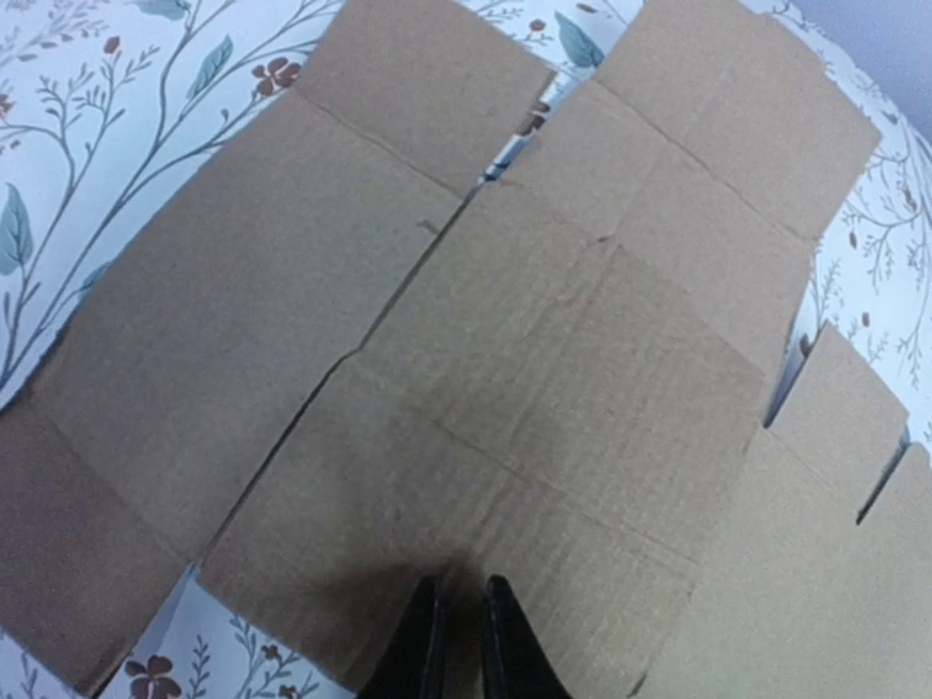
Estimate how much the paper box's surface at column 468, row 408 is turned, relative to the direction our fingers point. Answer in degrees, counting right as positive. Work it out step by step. Normal (right, down, forward): [0.20, -0.25, -0.95]
Fingers: [0.00, -0.43, 0.90]
Result: 15
